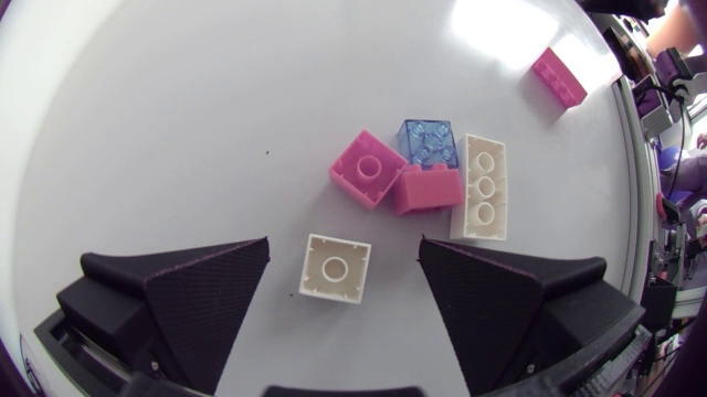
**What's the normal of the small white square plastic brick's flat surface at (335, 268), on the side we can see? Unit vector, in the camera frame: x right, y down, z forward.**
x=0.04, y=-0.17, z=-0.99

